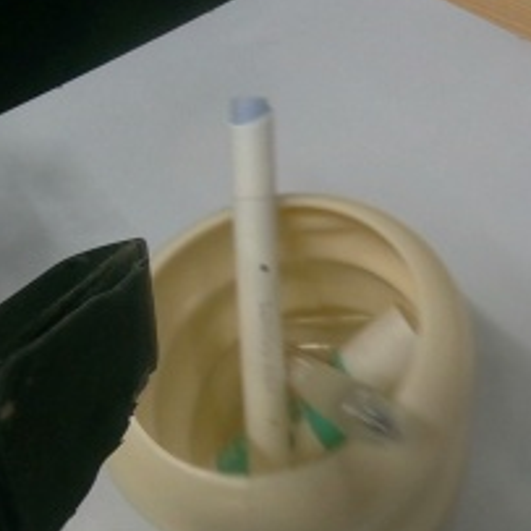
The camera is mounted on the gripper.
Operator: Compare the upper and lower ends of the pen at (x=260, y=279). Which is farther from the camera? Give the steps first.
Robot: Ends: lower (x=269, y=468); upper (x=252, y=97)
Axis, upper to lower (right, down, forward): x=0.05, y=0.98, z=0.20
Result: lower
